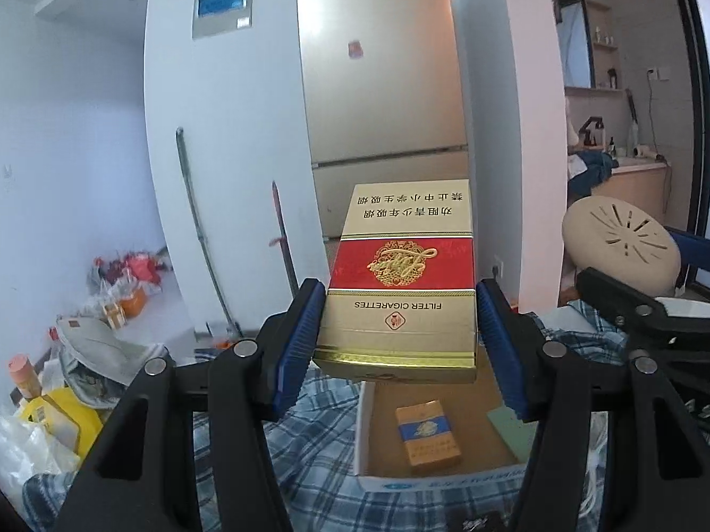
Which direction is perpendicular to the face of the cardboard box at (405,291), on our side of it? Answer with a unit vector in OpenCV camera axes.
[-0.26, -0.53, -0.81]

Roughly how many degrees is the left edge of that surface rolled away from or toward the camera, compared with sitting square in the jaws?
10° away

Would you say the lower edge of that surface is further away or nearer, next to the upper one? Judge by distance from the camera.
nearer

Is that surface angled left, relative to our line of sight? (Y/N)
Y

